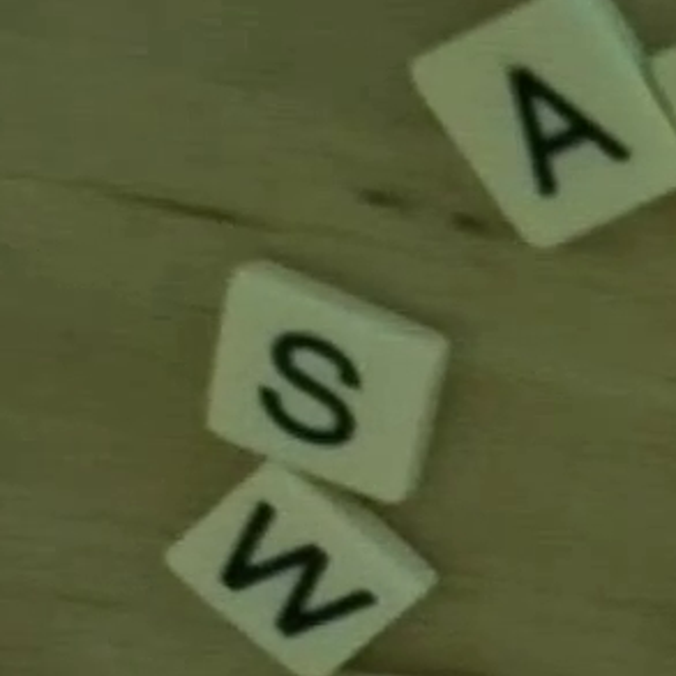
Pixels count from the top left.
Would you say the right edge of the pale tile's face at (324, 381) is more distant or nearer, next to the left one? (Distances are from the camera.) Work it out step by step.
Normal (right, down, forward): [-0.52, 0.35, -0.78]
Result: Nearer.
